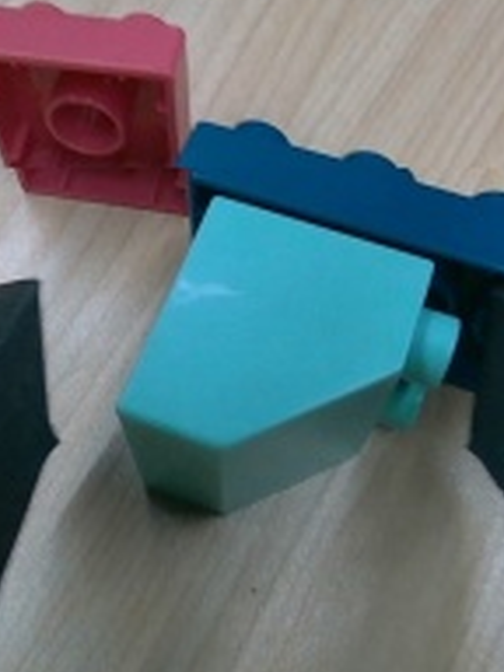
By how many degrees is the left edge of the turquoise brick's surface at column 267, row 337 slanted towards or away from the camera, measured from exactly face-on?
3 degrees towards.
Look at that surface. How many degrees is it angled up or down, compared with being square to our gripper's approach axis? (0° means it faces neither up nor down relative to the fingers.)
41 degrees up.
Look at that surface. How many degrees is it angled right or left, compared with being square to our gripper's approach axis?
1 degree left.
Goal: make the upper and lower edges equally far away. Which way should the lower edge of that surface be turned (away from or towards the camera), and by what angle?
Turn it 26 degrees away from the camera.
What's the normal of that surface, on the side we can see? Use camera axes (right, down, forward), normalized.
x=0.03, y=-0.44, z=-0.90
